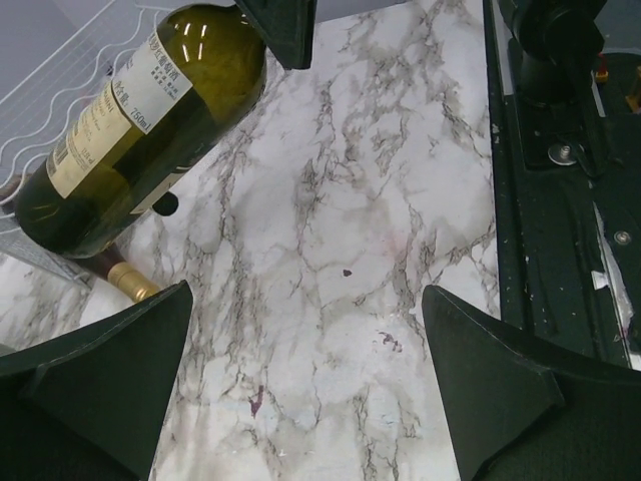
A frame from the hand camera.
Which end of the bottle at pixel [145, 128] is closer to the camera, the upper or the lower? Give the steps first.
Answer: Ends: upper [244, 16]; lower [42, 246]
Axis, lower to upper (right, down, forward): (0.74, -0.59, -0.31)
Result: upper
